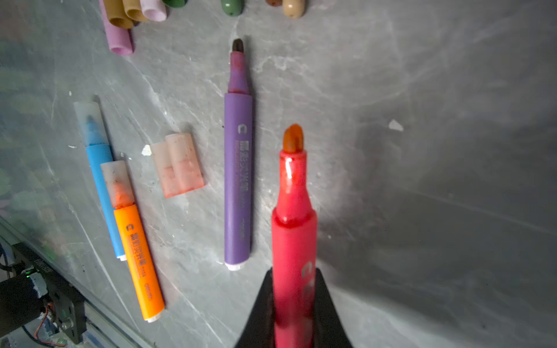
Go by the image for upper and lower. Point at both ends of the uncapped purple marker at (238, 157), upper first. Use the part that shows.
(239, 39) and (238, 269)
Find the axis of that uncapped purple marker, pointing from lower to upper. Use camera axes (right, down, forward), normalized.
x=0.04, y=-0.98, z=-0.21
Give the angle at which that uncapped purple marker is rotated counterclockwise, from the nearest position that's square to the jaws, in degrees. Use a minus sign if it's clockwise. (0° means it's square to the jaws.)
-3
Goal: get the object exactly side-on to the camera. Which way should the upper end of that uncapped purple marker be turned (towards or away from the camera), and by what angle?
Turn it away from the camera by 10 deg
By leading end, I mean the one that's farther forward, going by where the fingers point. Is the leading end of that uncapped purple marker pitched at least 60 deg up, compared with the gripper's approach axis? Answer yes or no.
Yes
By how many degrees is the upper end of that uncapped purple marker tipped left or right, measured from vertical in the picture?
0 deg
